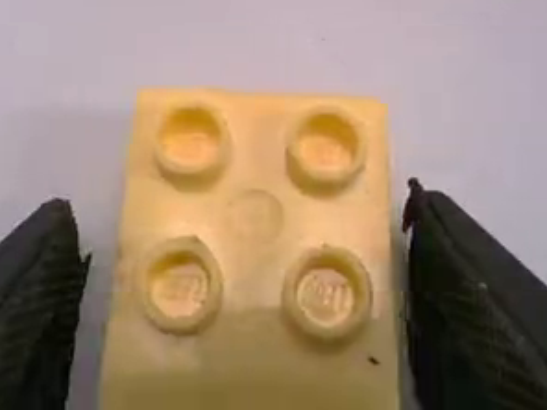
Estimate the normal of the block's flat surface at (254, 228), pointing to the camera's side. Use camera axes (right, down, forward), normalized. [0.03, -0.16, -0.99]
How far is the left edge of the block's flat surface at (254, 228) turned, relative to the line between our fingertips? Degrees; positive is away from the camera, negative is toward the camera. 0
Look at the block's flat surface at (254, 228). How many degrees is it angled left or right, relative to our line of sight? 0°
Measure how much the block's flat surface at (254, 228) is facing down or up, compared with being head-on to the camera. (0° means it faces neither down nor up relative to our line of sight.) 8° up
